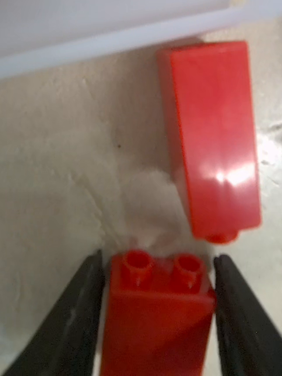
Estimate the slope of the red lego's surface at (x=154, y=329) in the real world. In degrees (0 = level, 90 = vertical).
4°.

